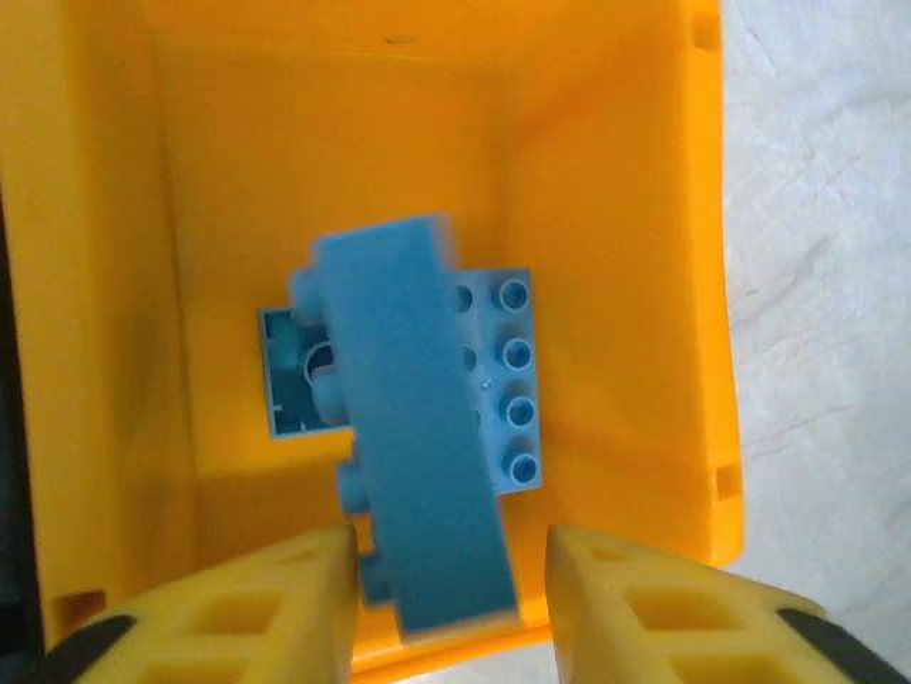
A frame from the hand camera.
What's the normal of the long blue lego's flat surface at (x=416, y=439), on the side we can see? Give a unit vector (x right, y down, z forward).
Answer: (0.03, 0.02, -1.00)
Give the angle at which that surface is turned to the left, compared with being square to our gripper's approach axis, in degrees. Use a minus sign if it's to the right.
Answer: -1
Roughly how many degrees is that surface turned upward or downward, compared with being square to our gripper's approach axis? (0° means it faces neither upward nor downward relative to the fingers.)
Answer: up by 24 deg
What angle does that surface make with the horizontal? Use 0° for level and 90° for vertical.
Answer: 19 deg
